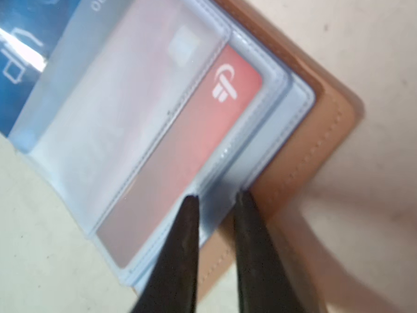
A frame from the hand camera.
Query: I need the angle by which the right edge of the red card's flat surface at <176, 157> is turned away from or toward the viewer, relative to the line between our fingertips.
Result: toward by 20 degrees
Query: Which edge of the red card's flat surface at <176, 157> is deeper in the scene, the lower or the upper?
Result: lower
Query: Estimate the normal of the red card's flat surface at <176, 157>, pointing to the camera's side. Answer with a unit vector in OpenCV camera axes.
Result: [-0.36, 0.40, -0.84]
